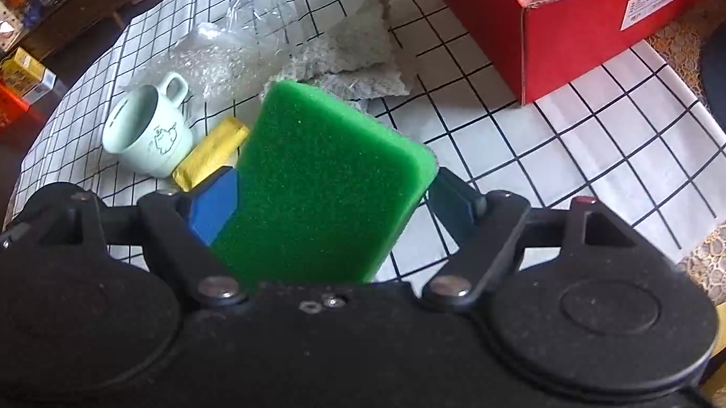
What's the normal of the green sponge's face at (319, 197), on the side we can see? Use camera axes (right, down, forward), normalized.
(-0.30, 0.15, -0.94)
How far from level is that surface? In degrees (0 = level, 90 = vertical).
30°
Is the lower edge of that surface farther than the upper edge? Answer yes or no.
yes
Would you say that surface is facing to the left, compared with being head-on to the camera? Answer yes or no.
yes
